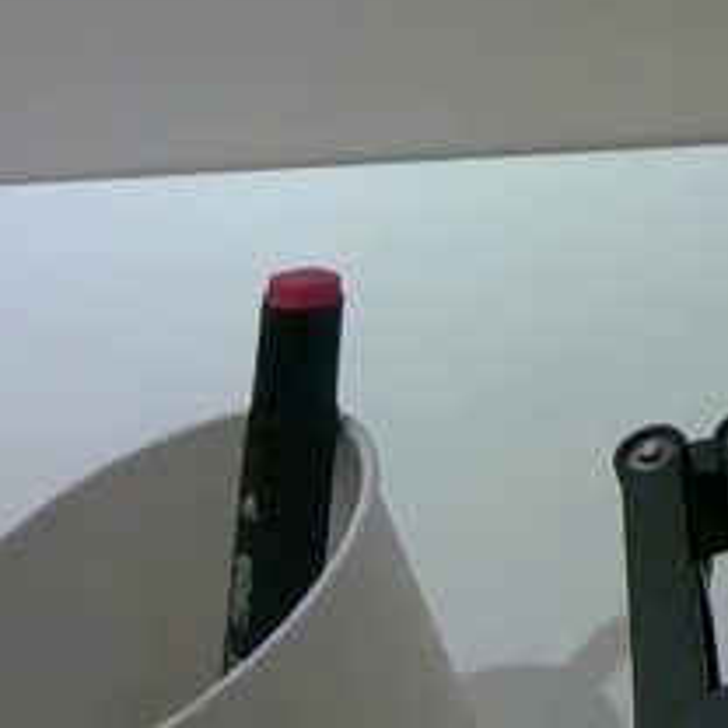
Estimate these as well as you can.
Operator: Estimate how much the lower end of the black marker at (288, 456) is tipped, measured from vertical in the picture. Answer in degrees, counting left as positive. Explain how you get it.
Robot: Ends: lower (263, 661); upper (310, 270)
Result: 7
